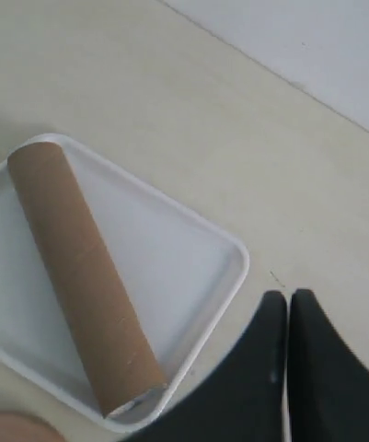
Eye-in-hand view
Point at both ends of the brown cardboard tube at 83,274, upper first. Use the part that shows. 29,145 and 136,402
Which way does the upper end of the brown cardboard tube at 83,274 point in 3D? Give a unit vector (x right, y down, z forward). [-0.42, -0.82, 0.39]
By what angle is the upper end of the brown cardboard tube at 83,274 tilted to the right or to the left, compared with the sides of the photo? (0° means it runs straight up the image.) To the left by 23 degrees
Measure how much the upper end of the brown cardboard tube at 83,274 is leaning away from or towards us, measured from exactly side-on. Away from us by 24 degrees
